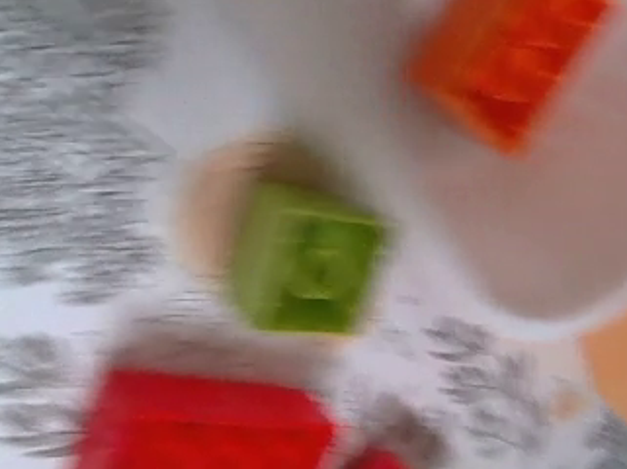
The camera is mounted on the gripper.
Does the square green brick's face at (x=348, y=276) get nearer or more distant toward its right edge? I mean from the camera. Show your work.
Normal (right, down, forward): x=0.46, y=0.39, z=-0.80
Result: More distant
